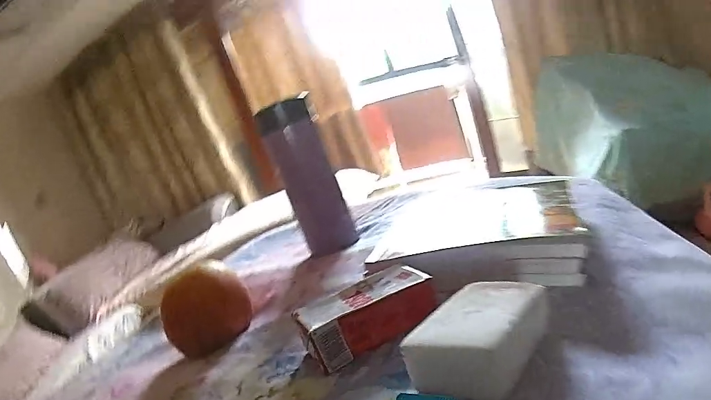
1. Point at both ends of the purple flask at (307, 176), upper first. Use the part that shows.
(277, 102) and (337, 251)
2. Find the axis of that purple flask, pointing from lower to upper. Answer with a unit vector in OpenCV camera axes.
(-0.34, -0.94, -0.09)
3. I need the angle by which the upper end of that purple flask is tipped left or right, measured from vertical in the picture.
22° left.
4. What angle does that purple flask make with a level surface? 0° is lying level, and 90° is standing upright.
85°.
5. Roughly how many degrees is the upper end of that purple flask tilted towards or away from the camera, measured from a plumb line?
4° away.
